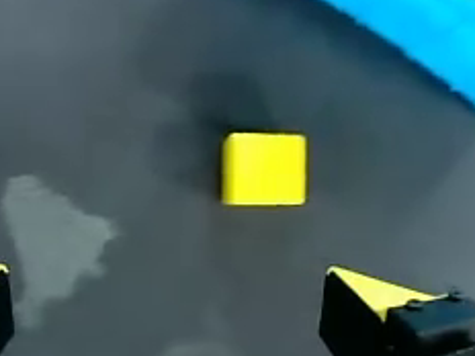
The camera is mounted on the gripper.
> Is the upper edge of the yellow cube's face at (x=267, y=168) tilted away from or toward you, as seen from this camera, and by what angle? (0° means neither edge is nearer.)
3 degrees away
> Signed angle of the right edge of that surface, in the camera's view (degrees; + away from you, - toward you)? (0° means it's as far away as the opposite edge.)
14
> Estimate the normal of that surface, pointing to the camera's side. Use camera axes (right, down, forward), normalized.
[0.17, -0.02, -0.99]
